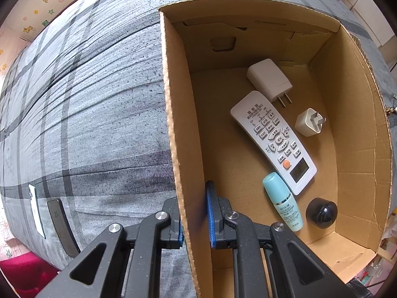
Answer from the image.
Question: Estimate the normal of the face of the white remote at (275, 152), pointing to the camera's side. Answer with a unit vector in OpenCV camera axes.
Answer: x=-0.03, y=-0.01, z=-1.00

